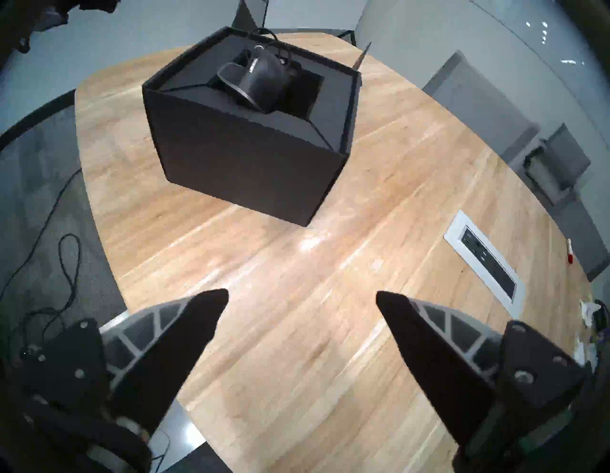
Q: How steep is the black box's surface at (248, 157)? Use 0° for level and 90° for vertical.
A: 90°.
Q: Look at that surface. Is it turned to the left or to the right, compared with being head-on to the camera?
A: To the left.
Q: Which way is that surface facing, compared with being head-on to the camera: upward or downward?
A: Downward.
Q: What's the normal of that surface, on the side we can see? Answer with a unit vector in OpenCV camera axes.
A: (-0.20, 0.84, -0.50)
